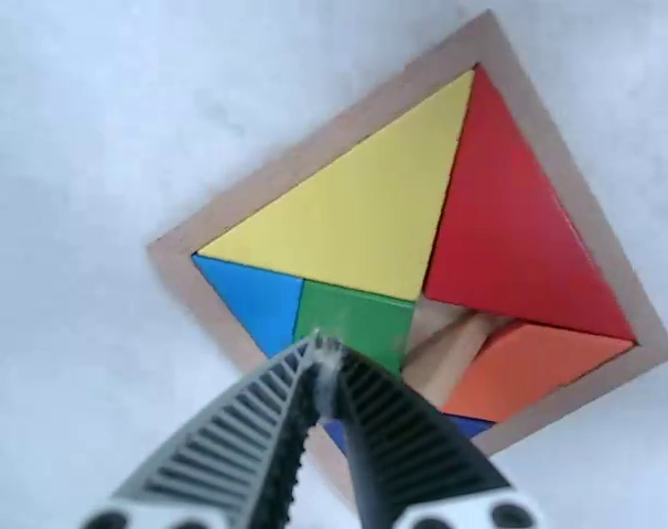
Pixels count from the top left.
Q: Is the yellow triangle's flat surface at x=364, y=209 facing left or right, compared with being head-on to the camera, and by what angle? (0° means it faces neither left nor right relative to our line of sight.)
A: 0°
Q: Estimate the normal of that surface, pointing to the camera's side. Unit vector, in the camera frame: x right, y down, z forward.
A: (-0.05, 0.22, -0.97)
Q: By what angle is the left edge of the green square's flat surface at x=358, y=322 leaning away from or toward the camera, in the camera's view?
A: 0°
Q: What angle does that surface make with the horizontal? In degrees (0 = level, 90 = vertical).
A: 0°
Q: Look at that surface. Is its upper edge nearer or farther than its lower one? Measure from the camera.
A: nearer
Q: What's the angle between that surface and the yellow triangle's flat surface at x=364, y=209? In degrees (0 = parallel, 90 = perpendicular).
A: 1°
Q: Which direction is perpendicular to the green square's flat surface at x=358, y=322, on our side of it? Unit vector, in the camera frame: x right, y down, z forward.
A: (-0.05, 0.24, -0.97)
